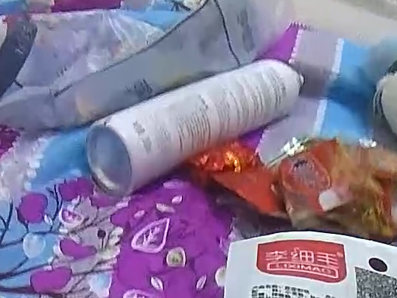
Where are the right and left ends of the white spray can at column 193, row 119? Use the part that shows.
column 301, row 76 and column 89, row 171

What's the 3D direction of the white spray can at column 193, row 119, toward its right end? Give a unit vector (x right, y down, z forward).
x=0.69, y=-0.34, z=0.64

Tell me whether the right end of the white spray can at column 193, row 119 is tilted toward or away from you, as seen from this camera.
away

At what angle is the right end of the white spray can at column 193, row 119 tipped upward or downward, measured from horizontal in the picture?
up by 24°

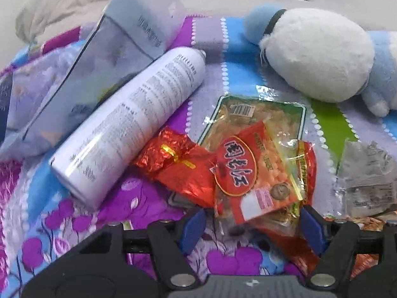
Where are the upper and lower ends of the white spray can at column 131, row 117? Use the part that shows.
column 202, row 51 and column 69, row 191

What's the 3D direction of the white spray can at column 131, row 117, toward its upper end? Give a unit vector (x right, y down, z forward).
x=0.47, y=-0.70, z=0.55

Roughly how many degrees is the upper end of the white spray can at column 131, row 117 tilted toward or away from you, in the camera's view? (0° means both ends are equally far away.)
away by 34°

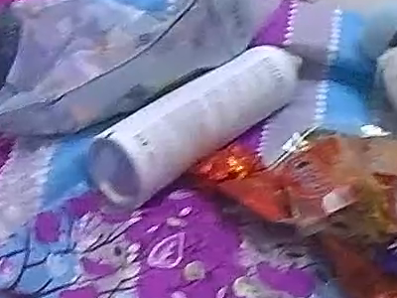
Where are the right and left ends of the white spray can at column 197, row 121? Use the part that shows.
column 301, row 57 and column 97, row 189

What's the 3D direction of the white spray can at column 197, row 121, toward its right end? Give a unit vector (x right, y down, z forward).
x=0.64, y=-0.42, z=0.64

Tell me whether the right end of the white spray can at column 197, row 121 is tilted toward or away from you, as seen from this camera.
away

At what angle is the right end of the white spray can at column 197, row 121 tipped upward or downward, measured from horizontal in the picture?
up by 33°

